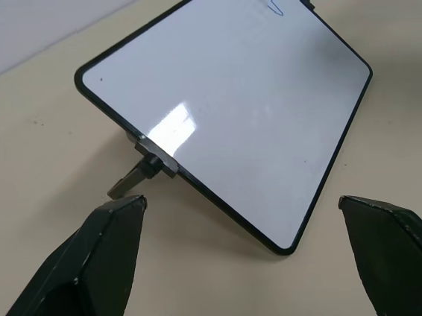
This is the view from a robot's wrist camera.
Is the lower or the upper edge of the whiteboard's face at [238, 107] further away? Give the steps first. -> Normal (right, down, forward): x=0.38, y=-0.37, z=-0.85
Result: the upper edge
